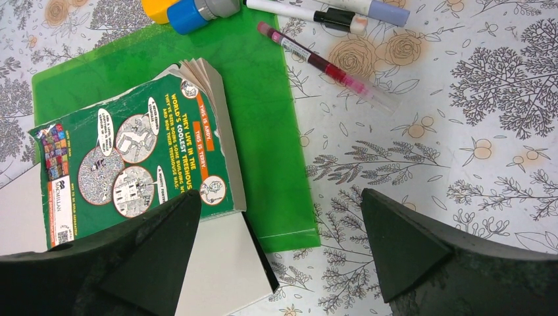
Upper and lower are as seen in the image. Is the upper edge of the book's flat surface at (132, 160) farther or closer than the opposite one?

farther

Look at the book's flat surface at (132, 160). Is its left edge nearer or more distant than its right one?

more distant

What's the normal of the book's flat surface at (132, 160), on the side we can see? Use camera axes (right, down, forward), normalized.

(-0.29, -0.14, -0.95)

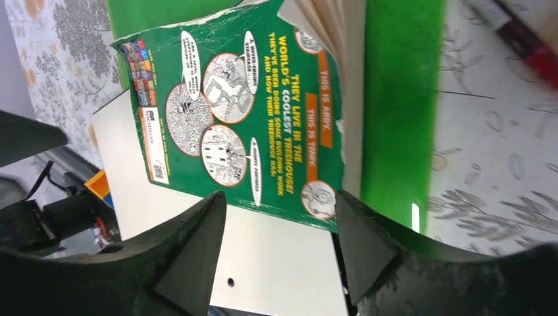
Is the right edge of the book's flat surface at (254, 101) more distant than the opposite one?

nope

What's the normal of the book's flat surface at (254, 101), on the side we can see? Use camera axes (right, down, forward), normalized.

(-0.57, 0.24, -0.79)

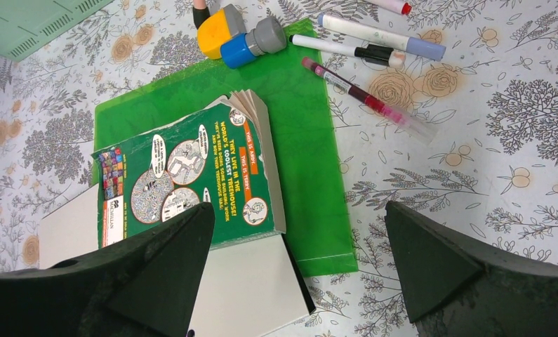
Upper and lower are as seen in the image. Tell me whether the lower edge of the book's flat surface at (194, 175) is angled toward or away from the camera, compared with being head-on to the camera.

toward the camera

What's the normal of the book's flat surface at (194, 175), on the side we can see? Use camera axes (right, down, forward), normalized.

(-0.42, -0.23, -0.88)

